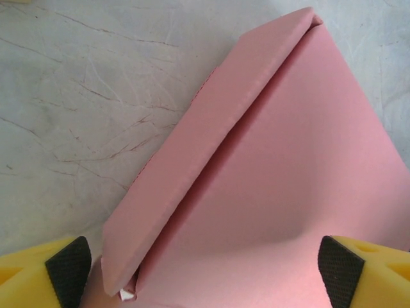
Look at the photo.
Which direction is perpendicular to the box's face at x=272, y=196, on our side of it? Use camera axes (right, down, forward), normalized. (0.43, 0.23, -0.87)
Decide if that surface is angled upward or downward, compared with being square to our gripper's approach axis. up
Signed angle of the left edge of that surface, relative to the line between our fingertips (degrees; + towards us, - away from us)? 25
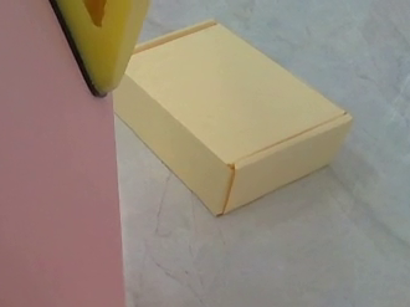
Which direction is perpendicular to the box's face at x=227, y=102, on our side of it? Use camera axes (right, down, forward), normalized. (0.11, -0.76, -0.64)
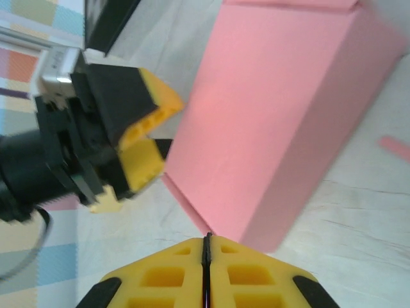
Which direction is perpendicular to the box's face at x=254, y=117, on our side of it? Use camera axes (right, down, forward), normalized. (-0.77, -0.06, -0.64)
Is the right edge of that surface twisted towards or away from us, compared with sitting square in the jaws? towards
